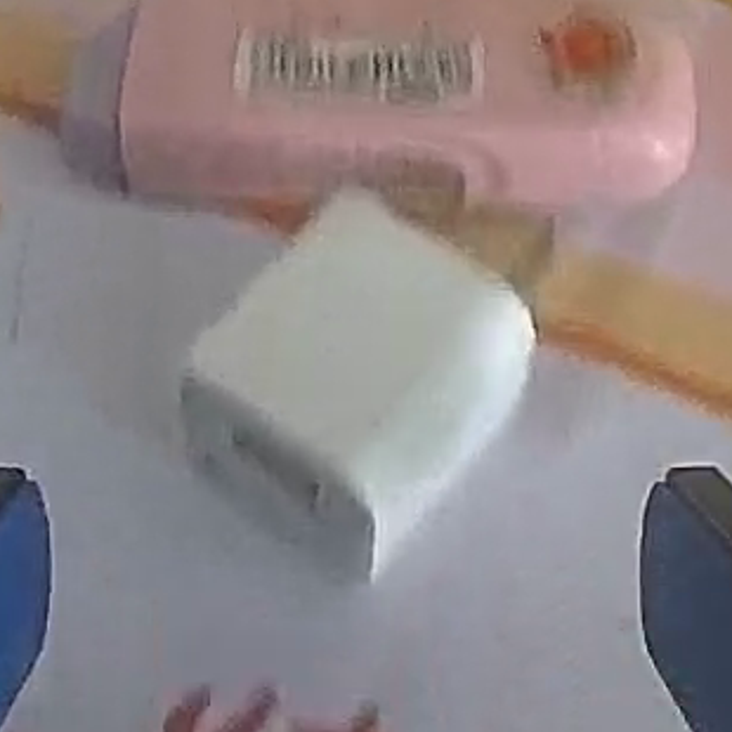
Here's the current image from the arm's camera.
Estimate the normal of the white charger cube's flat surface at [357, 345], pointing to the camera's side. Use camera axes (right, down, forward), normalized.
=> [-0.03, -0.45, -0.89]
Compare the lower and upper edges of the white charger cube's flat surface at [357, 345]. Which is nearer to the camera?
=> lower
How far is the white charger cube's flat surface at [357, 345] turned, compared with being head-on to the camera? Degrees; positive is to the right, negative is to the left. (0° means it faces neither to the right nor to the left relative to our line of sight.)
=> -2
